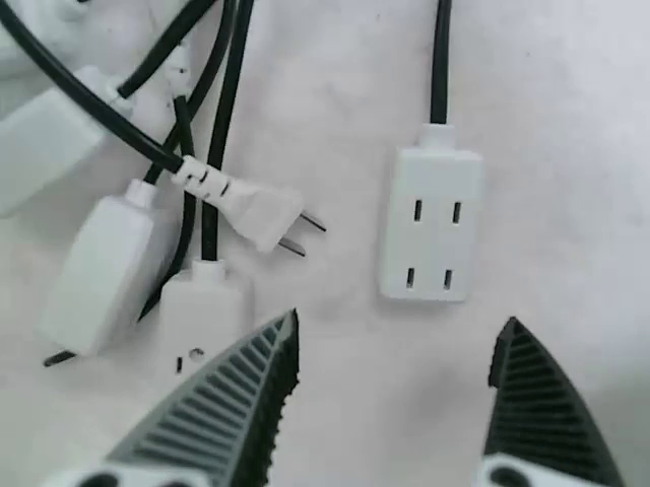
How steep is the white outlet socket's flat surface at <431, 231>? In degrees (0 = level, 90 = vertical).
2°.

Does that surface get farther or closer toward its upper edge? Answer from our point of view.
Closer.

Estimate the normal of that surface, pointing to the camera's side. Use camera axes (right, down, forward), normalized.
[-0.06, 0.27, -0.96]

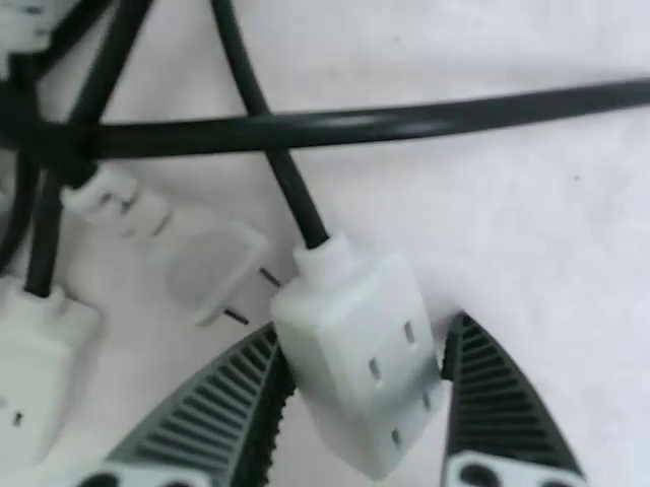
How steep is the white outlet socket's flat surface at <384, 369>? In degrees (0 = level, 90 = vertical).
45°.

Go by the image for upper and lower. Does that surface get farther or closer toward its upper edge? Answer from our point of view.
Closer.

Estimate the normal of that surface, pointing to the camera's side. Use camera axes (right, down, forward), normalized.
[0.58, 0.13, -0.80]

